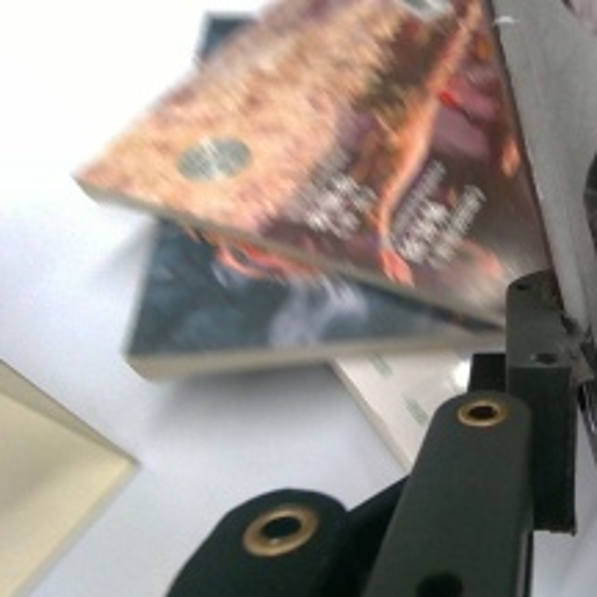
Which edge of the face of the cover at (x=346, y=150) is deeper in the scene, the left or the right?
The left edge

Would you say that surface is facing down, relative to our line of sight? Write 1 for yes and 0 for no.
0

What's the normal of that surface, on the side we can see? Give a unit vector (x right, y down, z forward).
[-0.19, -0.60, -0.78]

